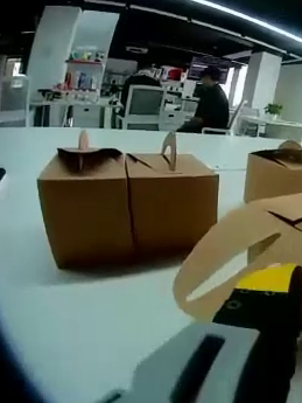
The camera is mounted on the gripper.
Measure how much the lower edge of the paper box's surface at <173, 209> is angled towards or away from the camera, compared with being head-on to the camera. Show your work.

Normal (right, down, forward): x=0.18, y=0.37, z=-0.91
Result: 24 deg away

